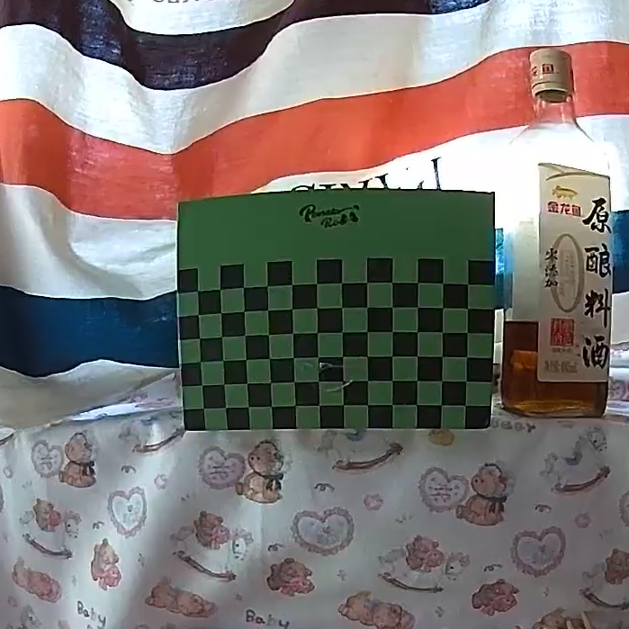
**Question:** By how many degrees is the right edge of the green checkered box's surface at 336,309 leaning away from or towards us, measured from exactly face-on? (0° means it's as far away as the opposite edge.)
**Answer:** 5 degrees towards

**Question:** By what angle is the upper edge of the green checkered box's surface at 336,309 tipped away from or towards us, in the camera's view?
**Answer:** 1 degree towards

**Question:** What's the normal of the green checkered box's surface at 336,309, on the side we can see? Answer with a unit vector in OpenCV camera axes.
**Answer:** x=-0.13, y=0.02, z=-0.99

